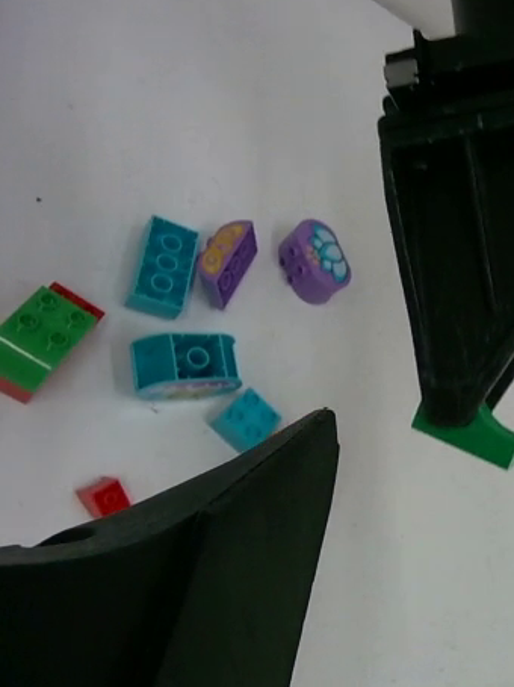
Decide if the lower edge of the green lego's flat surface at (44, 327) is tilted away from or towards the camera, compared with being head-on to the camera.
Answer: Towards.
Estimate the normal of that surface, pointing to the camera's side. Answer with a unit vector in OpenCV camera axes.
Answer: [0.45, -0.36, -0.82]
